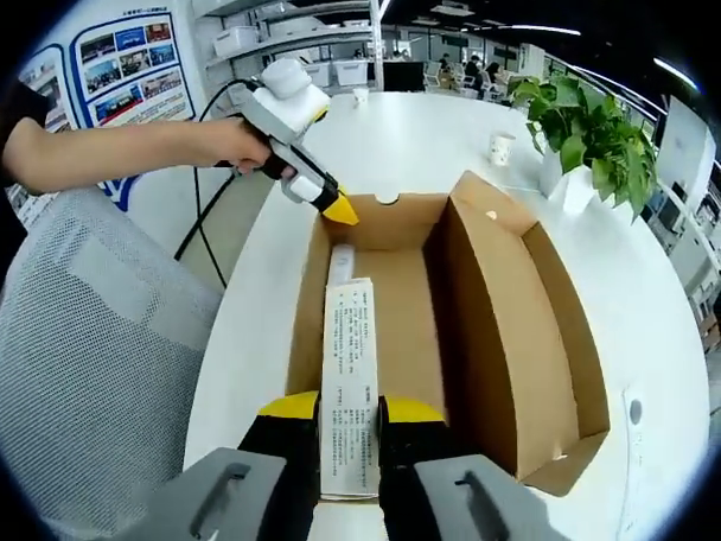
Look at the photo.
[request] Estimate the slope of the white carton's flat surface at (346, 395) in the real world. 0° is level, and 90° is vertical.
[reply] 4 degrees.
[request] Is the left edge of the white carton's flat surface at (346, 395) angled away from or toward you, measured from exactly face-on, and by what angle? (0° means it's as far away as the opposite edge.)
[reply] Away by 8 degrees.
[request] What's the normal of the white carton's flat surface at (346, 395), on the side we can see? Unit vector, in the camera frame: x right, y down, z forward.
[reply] (-0.09, -0.59, -0.80)
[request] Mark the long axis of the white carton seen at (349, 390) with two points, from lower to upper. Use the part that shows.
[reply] (346, 499) and (352, 279)
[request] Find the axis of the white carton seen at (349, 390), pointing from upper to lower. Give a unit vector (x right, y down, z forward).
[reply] (0.00, 0.80, -0.59)
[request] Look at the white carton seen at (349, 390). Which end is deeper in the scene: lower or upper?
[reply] Upper.
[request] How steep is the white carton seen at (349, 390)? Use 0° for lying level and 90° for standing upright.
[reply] 4 degrees.
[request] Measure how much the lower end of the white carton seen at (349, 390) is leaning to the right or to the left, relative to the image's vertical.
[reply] Left by 2 degrees.
